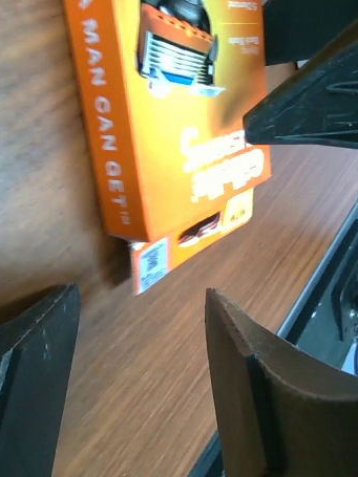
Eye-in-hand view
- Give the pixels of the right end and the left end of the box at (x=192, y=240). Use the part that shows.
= (x=259, y=200) and (x=126, y=279)
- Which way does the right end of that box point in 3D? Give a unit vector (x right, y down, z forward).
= (0.67, -0.38, 0.64)
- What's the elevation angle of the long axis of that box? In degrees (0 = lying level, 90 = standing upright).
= 6°
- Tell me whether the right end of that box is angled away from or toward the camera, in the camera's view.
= Away
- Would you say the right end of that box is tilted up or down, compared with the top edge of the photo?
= Up
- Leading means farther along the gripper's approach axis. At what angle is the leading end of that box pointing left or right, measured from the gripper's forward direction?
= 46° right
